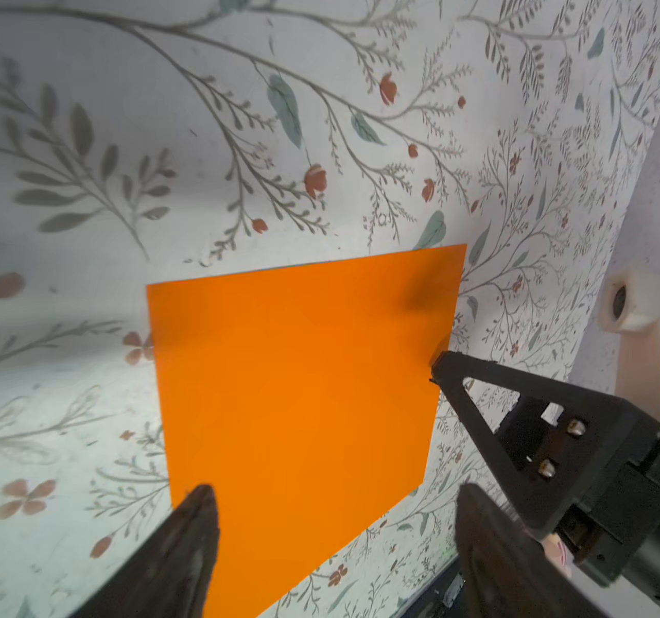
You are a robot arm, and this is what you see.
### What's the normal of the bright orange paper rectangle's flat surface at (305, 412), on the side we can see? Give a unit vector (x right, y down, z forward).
(0.62, 0.31, -0.72)

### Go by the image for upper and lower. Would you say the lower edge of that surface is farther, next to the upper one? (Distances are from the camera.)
yes

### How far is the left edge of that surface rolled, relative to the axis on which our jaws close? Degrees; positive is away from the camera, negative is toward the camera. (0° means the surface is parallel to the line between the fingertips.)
-39

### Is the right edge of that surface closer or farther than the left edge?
farther

